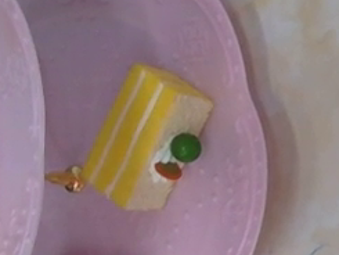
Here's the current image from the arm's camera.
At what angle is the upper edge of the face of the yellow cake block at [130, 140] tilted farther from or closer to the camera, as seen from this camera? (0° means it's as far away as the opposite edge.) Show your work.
Normal (right, down, forward): x=-0.61, y=-0.11, z=-0.79
Result: 6 degrees farther
